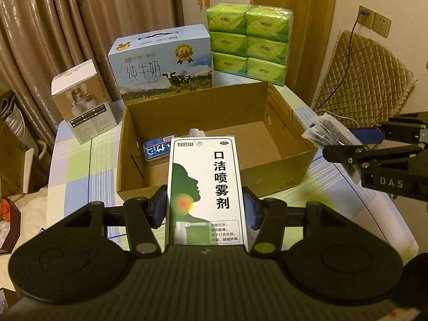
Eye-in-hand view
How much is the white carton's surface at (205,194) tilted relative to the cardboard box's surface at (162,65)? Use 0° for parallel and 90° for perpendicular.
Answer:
86°
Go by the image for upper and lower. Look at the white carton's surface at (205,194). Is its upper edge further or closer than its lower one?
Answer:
Further
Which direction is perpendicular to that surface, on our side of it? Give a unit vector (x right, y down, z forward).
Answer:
[0.01, -0.55, -0.84]
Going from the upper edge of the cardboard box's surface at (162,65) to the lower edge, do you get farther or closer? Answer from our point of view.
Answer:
Farther
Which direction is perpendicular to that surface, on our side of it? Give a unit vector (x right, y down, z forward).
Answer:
[0.20, 0.79, -0.59]
